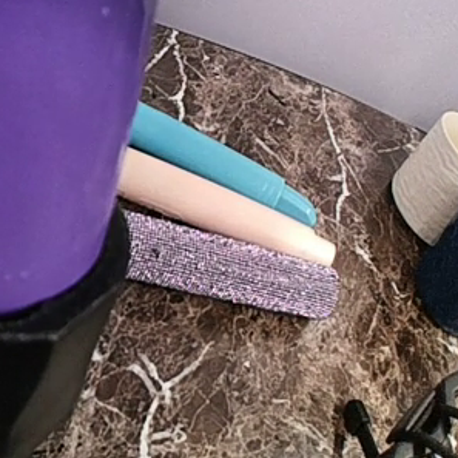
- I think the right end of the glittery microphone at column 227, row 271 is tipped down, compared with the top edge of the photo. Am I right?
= yep
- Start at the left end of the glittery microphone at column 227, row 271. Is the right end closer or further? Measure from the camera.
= further
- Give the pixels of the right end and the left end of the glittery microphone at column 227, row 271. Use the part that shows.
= column 336, row 300 and column 117, row 243
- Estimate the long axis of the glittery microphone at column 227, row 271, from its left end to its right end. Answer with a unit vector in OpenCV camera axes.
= [0.91, 0.24, 0.33]
